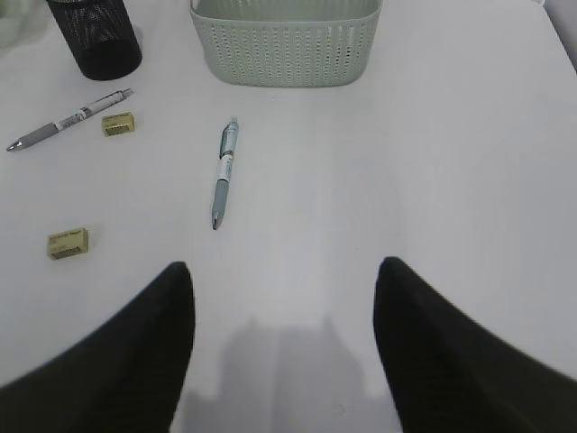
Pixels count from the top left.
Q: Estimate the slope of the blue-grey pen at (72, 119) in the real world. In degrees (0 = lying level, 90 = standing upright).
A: 1°
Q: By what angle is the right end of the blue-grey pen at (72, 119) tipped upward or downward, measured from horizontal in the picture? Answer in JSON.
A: {"direction": "up", "degrees": 26}
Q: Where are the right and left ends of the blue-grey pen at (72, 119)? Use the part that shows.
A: (131, 90) and (7, 151)
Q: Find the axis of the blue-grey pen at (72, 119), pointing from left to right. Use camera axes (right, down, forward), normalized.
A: x=0.75, y=-0.55, z=0.37
